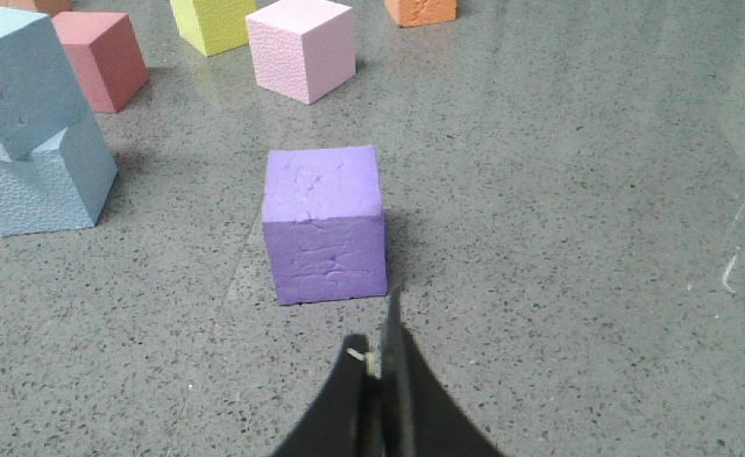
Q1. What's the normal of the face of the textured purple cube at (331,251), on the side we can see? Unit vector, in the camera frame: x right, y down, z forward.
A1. (0.08, 0.64, -0.76)

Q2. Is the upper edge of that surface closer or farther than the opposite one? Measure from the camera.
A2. Closer.

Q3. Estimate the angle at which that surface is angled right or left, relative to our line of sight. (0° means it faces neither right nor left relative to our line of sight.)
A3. Right by 2°.

